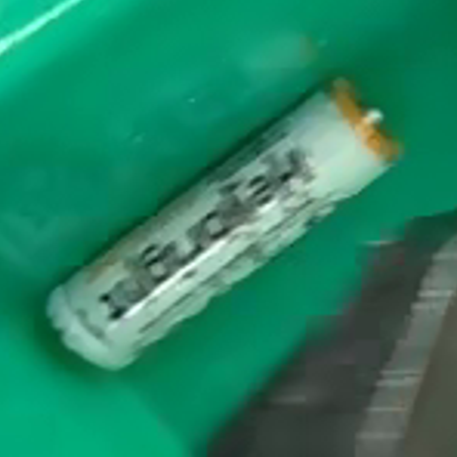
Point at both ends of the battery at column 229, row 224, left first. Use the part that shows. column 68, row 343 and column 377, row 115
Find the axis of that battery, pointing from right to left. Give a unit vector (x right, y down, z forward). (-0.74, 0.60, 0.29)
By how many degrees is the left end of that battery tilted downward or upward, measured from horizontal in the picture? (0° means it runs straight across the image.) 37 deg down
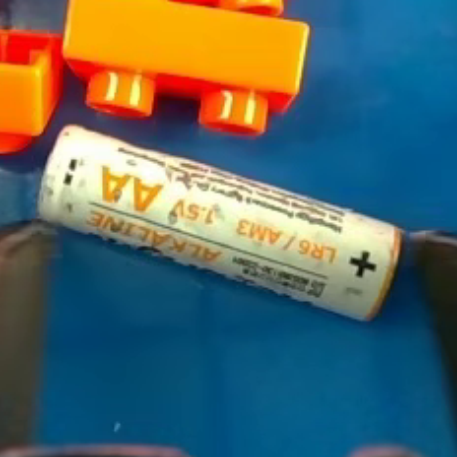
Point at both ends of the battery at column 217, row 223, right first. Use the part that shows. column 393, row 276 and column 45, row 171
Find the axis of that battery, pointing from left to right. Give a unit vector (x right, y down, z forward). (0.95, 0.29, 0.10)
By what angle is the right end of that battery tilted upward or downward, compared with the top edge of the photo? 17 deg down
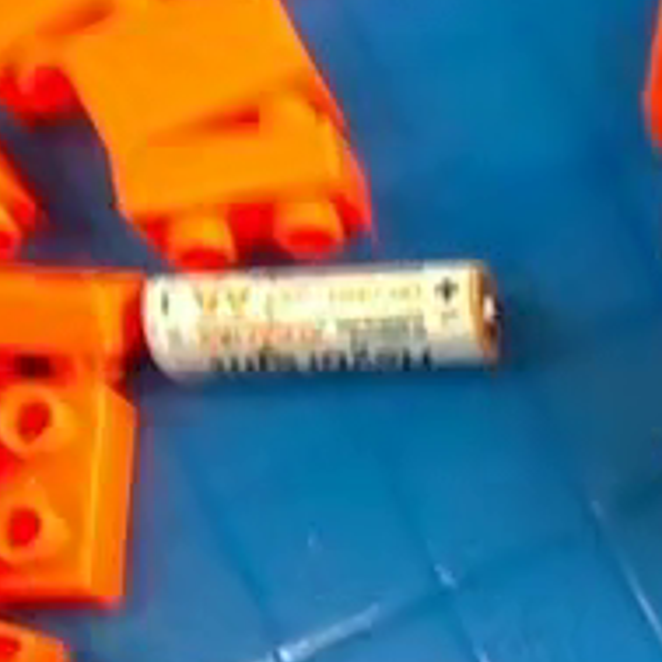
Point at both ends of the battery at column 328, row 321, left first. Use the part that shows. column 144, row 329 and column 498, row 313
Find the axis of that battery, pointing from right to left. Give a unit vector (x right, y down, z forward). (-0.96, 0.09, 0.26)
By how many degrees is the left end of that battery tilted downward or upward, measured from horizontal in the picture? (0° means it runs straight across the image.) 2 deg down
